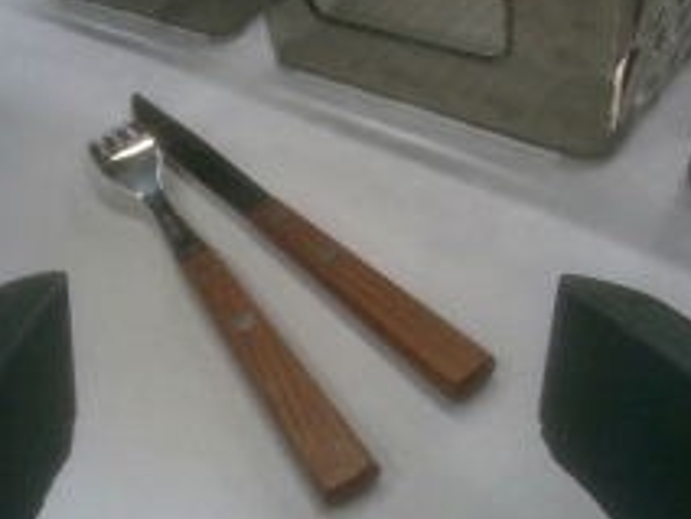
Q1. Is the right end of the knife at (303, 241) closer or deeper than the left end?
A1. Closer.

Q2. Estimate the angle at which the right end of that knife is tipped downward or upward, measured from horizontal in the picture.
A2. Down by 39 deg.

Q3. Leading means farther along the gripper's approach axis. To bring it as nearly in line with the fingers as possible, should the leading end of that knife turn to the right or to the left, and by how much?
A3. Turn it right by 35 deg.

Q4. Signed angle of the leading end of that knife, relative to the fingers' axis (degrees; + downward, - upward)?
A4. -20

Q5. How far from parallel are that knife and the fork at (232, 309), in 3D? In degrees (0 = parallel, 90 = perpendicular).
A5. 7 deg.

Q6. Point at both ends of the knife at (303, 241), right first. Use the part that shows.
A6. (481, 383) and (130, 103)

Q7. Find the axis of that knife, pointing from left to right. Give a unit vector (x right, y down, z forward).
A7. (0.64, 0.50, -0.58)

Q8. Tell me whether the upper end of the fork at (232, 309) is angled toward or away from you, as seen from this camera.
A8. Away.

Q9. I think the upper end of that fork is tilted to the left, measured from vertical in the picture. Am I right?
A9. Yes.

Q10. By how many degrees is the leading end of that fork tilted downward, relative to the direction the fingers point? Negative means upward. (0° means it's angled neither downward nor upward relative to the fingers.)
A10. -23

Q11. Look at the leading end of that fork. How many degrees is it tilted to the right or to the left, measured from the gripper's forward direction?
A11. Left by 29 deg.

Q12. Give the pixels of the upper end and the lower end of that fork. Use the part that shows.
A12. (107, 132) and (360, 490)

